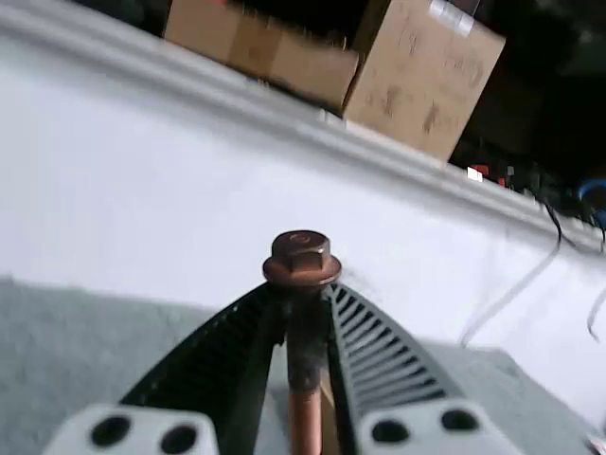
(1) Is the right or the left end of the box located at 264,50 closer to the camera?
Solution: Left.
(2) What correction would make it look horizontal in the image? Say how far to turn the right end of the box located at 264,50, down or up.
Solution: Turn it 20 deg up.
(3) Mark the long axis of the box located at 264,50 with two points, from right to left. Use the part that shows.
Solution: 351,82 and 168,16
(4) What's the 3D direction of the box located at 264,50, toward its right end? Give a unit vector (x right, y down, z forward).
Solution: (0.91, 0.18, 0.37)
